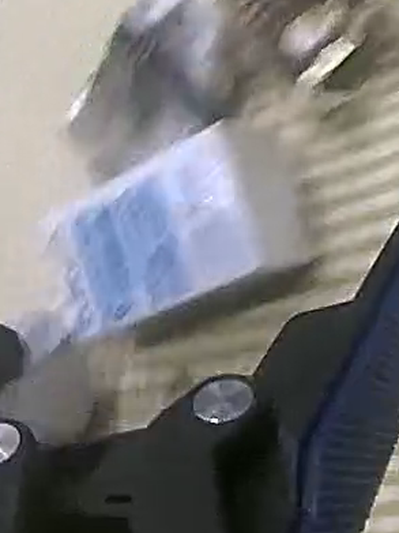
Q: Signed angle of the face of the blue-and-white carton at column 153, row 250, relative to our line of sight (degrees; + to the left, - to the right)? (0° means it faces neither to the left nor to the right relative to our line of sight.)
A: 40
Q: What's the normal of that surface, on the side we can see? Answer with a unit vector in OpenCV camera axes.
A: [-0.60, 0.05, -0.80]
